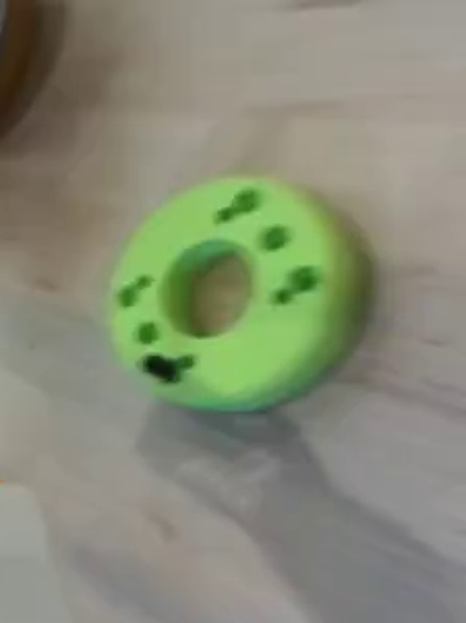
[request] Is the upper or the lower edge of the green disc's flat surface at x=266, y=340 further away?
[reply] The upper edge.
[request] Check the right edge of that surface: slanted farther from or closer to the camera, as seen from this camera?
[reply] Closer to the camera.
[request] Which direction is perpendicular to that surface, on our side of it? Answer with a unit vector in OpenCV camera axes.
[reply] (-0.49, -0.23, -0.84)
